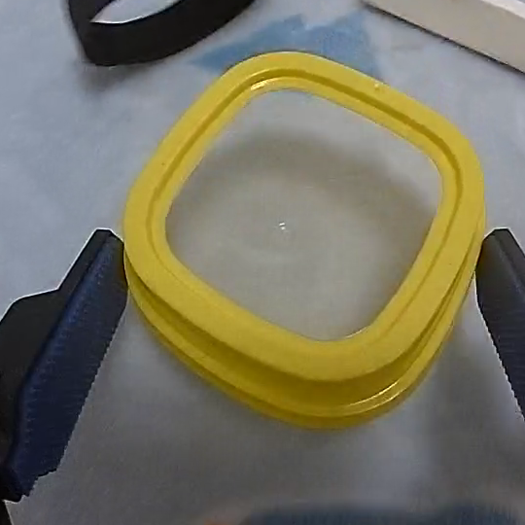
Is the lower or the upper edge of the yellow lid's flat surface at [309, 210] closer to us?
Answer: the lower edge
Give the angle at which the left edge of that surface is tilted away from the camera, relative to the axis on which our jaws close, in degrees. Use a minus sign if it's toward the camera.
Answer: 2
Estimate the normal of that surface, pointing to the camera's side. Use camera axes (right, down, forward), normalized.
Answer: (-0.07, -0.37, -0.93)
